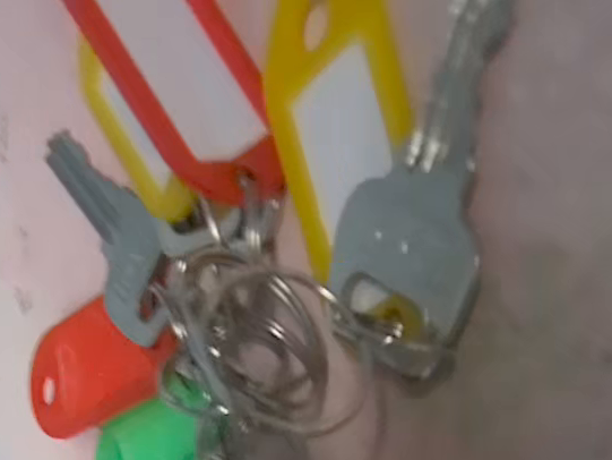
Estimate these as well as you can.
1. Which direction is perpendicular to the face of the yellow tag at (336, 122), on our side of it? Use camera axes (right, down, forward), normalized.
x=-0.59, y=-0.06, z=-0.80
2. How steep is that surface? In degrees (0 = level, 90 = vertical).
10 deg
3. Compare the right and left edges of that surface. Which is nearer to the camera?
Right
